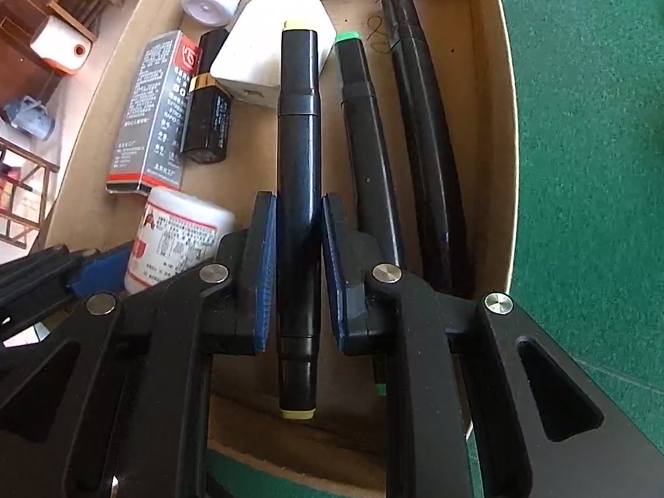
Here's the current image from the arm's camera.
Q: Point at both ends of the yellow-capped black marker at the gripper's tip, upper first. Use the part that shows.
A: (298, 27) and (298, 417)
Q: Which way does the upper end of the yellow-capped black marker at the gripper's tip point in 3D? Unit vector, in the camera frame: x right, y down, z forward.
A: [-0.01, -1.00, -0.04]
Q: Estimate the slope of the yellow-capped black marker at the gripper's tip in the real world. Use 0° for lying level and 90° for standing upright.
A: 11 deg
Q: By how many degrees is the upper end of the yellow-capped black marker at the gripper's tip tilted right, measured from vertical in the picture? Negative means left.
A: 0
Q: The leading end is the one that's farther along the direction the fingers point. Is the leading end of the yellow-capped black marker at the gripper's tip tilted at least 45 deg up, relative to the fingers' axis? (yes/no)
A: yes
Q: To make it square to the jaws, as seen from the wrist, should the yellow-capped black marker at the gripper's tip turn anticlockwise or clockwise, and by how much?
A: 0 deg
